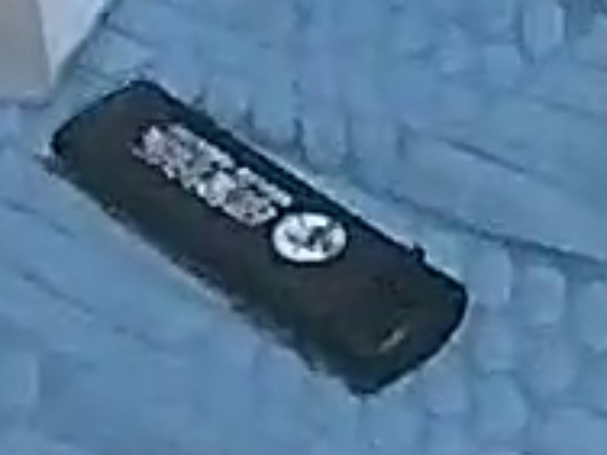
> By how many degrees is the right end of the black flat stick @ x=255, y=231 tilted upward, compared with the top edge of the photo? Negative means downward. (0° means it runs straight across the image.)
-36
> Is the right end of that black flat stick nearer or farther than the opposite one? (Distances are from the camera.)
Nearer
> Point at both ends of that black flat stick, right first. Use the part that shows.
x=437, y=360 and x=74, y=101
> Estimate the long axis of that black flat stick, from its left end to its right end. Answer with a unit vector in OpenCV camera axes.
x=0.68, y=0.48, z=-0.55
